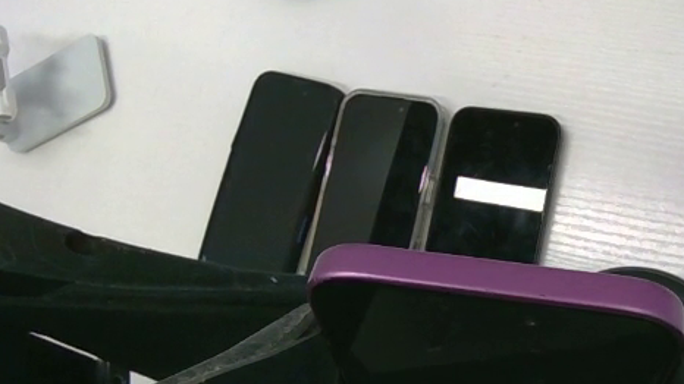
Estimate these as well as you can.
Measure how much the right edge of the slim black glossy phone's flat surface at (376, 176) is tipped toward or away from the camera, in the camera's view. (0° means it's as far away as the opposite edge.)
30 degrees toward
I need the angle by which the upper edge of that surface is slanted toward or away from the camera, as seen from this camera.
13 degrees away
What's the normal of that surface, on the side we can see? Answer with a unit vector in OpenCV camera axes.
(-0.54, -0.17, -0.82)
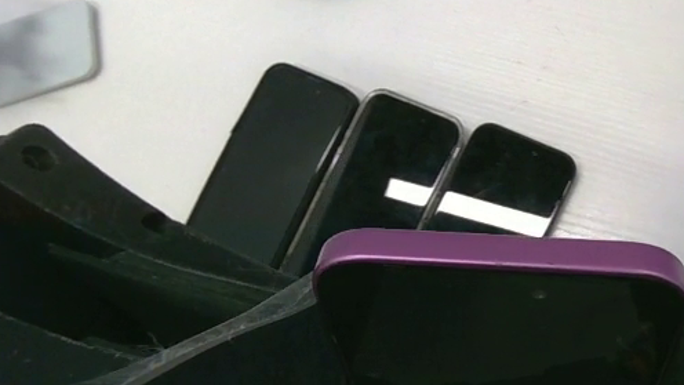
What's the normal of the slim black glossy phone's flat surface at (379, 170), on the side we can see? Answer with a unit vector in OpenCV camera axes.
(-0.42, -0.20, -0.88)
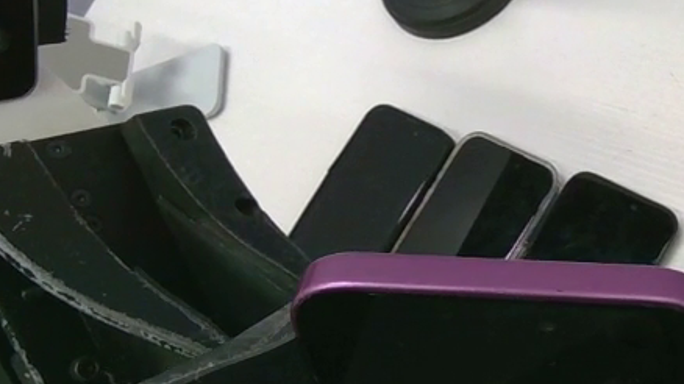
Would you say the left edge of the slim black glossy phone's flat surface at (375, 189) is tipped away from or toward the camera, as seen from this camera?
Away
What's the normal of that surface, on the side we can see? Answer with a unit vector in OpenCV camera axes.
(-0.55, -0.36, -0.75)
